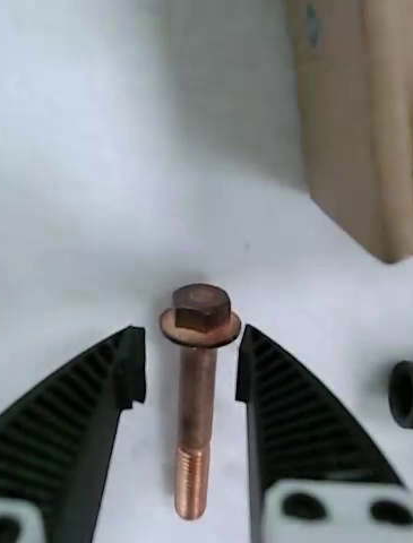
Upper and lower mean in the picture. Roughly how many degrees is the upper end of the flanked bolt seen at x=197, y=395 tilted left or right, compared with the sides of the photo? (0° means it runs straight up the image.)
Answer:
Right by 3 degrees
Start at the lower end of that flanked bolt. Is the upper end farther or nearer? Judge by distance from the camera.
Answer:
Nearer
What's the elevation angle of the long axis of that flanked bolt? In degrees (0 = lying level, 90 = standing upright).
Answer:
17 degrees
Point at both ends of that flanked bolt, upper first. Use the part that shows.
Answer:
x=203, y=284 and x=190, y=520
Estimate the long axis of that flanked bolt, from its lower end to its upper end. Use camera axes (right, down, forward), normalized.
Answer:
[0.05, -0.82, -0.58]
